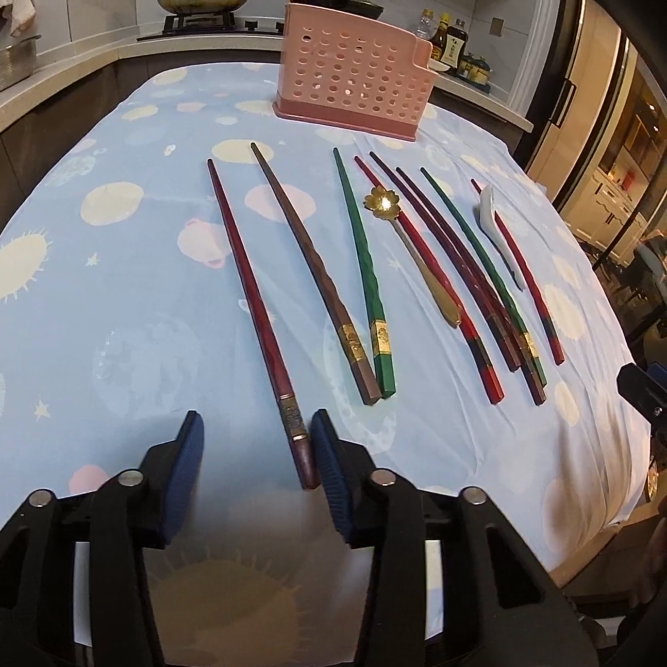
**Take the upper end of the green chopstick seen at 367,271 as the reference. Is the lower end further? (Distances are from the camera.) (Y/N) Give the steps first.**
Ends: lower 387,397; upper 334,148
Axis, upper to lower (right, down, forward): (0.06, 0.84, -0.53)
Result: N

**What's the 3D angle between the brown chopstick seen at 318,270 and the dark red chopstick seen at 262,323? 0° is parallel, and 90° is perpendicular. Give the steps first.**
Ends: lower 374,403; upper 251,143
Axis, upper to lower (right, down, forward): (0.34, 0.83, -0.43)
Other ends: upper 208,159; lower 313,488
Other axis, lower to upper: (-0.36, -0.84, 0.41)
Result: 2 degrees

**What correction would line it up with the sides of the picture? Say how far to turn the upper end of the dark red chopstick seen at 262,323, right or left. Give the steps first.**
Ends: upper 208,159; lower 313,488
Result: turn it right by 18 degrees

